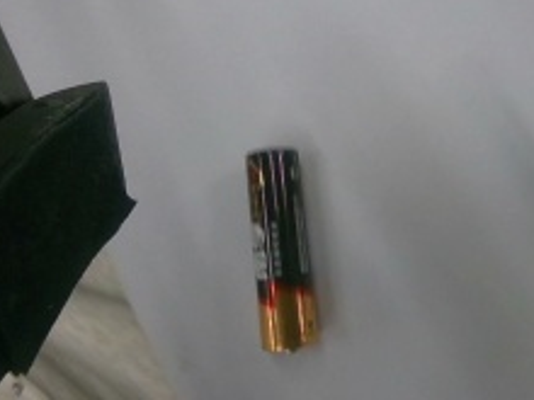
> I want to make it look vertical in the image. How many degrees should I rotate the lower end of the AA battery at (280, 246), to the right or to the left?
turn it left by 6°
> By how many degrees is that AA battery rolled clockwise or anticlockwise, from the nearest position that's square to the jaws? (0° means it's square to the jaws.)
anticlockwise by 8°
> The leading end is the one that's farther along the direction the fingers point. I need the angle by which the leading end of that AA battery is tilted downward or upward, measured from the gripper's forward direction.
up by 63°
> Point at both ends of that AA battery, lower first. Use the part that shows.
(291, 352) and (270, 149)
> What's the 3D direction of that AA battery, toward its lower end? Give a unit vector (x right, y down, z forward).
(0.11, 0.99, -0.02)
